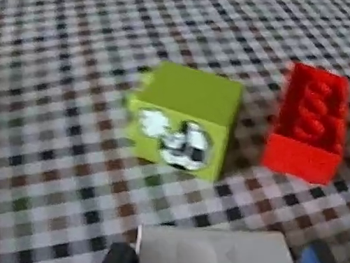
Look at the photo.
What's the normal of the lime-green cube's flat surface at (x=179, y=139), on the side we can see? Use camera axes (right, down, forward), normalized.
x=-0.34, y=0.60, z=-0.73

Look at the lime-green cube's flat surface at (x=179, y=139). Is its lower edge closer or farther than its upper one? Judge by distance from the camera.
farther

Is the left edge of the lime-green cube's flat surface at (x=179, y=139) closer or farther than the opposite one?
farther

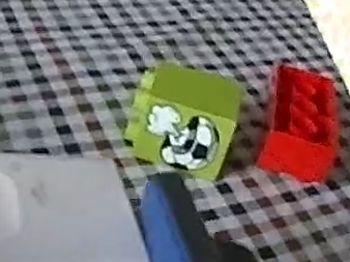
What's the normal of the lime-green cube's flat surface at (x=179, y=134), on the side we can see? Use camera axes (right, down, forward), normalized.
x=-0.17, y=0.53, z=-0.83

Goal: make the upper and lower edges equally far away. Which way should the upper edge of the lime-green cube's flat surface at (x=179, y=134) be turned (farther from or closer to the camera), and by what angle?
turn it farther from the camera by 33°

